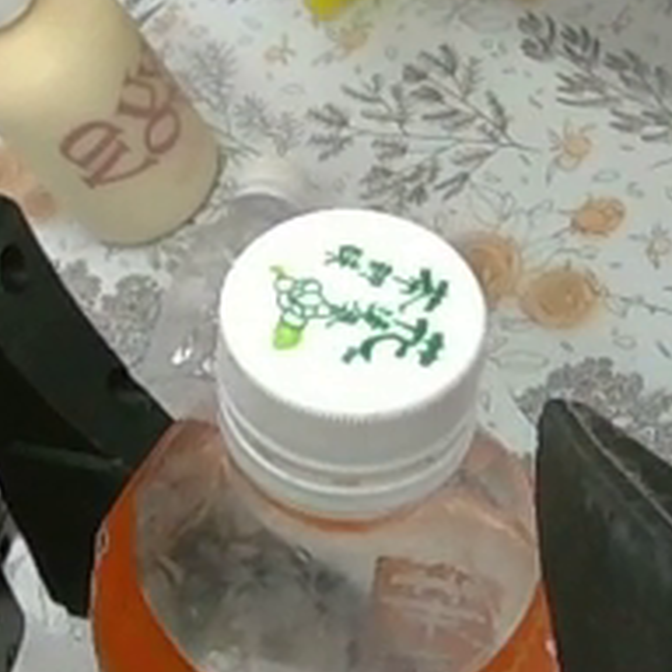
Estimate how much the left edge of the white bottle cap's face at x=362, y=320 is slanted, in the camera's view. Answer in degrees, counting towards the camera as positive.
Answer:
-3
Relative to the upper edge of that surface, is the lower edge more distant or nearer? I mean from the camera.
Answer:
Nearer
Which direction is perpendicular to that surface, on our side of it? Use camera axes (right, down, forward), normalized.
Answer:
[-0.06, -0.56, -0.82]
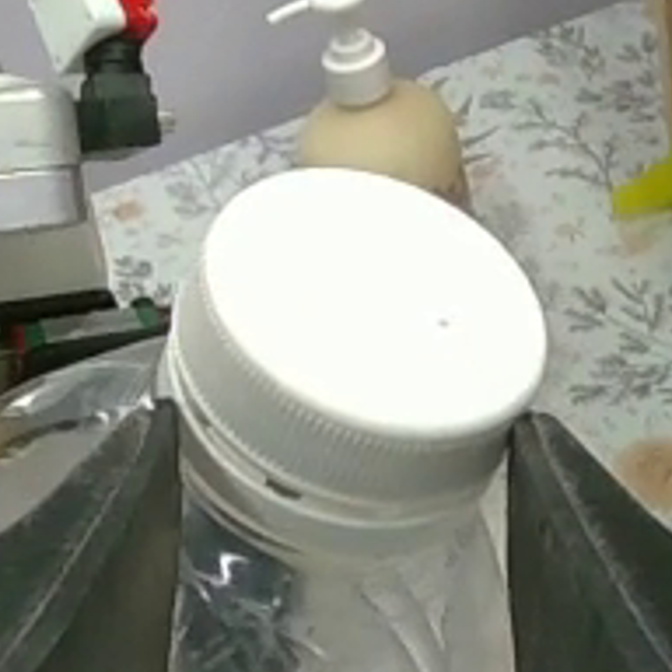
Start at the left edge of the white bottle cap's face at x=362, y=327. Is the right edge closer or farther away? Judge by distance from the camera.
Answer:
Farther away
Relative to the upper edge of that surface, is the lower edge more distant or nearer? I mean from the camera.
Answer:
Nearer
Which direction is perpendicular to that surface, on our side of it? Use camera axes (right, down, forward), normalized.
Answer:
[0.20, -0.66, -0.72]
